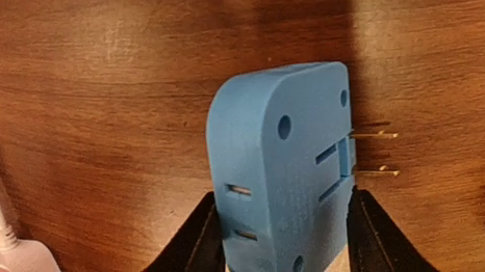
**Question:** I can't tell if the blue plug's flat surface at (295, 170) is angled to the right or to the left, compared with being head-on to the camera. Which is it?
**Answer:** Right

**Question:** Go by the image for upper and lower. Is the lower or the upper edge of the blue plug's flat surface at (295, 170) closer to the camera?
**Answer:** Upper

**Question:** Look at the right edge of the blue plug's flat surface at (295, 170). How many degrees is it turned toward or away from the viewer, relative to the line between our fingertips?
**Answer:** 57 degrees away

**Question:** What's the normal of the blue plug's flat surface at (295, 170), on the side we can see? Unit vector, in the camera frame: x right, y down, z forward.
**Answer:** [0.77, 0.11, -0.63]

